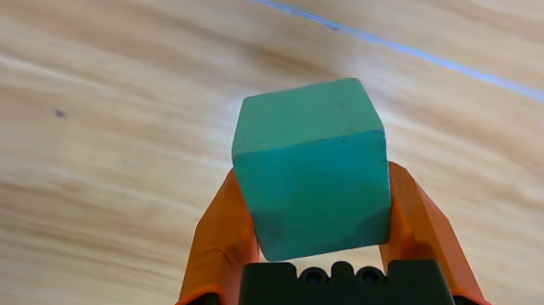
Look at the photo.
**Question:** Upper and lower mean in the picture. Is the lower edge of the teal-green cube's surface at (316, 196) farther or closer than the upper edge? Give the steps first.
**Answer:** Normal (right, down, forward): (-0.03, 0.49, -0.87)
Result: Farther

